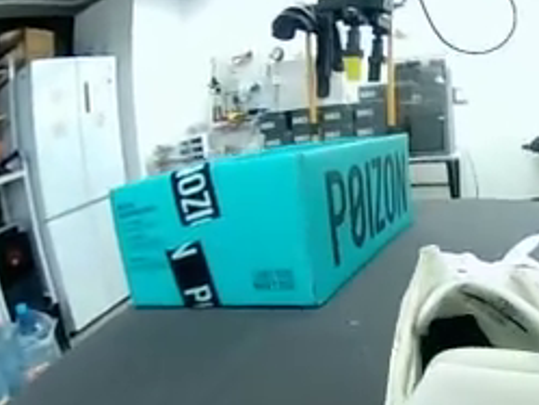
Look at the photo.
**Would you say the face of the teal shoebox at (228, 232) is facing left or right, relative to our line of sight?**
left

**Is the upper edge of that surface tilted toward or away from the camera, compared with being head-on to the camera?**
toward the camera

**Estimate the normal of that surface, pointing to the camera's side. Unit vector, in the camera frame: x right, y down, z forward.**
x=-0.50, y=0.19, z=-0.85

